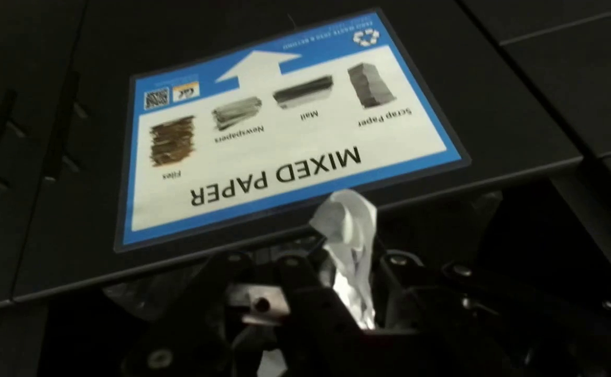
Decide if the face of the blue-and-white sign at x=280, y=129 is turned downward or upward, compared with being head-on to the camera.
upward

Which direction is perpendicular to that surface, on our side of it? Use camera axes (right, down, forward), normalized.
x=-0.14, y=-0.55, z=-0.82

